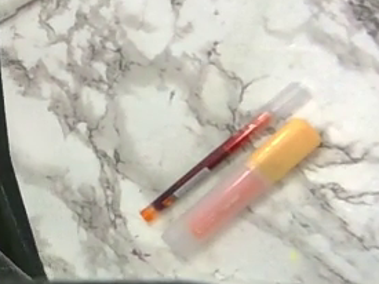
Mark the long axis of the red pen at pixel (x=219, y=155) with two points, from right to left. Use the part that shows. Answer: (x=303, y=87) and (x=142, y=217)
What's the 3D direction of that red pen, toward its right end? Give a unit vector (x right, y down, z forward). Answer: [0.74, -0.67, 0.08]
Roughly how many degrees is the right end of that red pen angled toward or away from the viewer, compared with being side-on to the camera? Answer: 6 degrees away from the viewer
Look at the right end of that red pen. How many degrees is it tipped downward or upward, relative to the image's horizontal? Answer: 39 degrees upward
